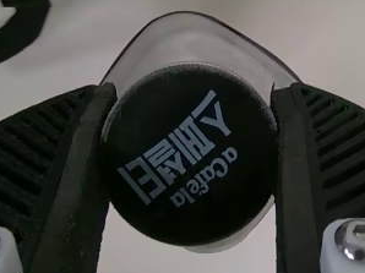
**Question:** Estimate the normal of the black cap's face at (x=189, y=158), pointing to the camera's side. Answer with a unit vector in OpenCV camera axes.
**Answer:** x=-0.08, y=0.21, z=-0.97

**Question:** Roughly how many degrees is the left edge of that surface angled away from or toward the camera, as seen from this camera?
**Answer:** Away by 4°.

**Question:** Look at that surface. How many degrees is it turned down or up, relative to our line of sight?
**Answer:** Down by 15°.

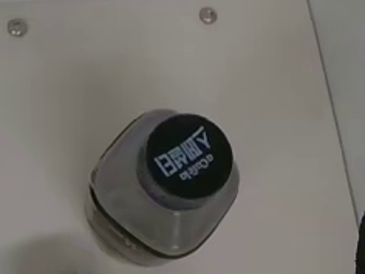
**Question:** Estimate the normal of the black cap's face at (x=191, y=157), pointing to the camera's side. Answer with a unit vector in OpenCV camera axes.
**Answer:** x=0.20, y=-0.27, z=-0.94

